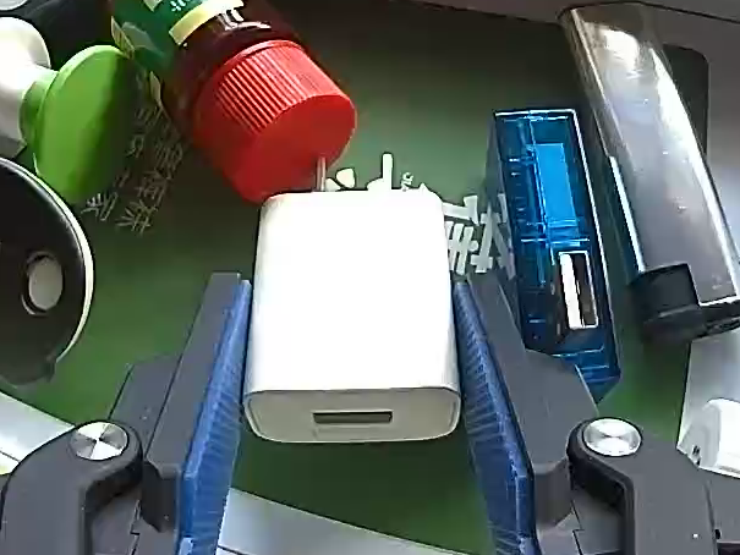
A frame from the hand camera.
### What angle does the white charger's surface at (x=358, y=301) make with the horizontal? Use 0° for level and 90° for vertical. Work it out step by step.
Normal (right, down, forward): [-0.04, -0.51, -0.86]
Up: [-0.06, -0.40, -0.91]
Result: 7°

